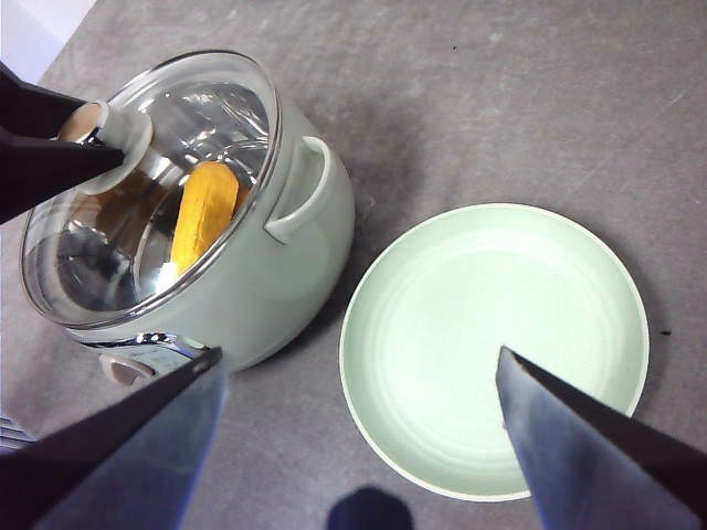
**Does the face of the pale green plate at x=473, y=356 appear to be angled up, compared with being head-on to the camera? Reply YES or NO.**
YES

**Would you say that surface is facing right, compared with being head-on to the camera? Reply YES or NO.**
NO

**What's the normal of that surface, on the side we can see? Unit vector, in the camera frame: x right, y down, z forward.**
x=-0.45, y=-0.40, z=-0.80

